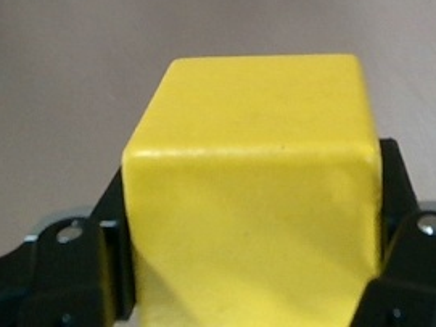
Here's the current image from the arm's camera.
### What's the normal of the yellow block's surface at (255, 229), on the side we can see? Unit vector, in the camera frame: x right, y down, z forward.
[-0.13, 0.45, -0.88]

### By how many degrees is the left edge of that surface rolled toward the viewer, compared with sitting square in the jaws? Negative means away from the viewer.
0

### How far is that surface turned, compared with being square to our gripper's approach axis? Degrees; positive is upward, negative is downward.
-1

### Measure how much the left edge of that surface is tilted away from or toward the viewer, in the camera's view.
away from the viewer by 5°

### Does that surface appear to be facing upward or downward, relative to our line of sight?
downward

